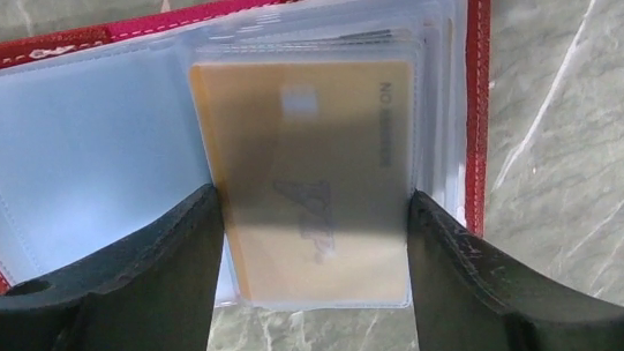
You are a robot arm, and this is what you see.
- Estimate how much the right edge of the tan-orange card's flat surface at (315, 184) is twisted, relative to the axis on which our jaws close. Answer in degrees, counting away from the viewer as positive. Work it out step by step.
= Normal (right, down, forward): [-0.09, 0.60, -0.80]
Line between the fingertips: [1.00, 0.01, -0.06]
Result: -2
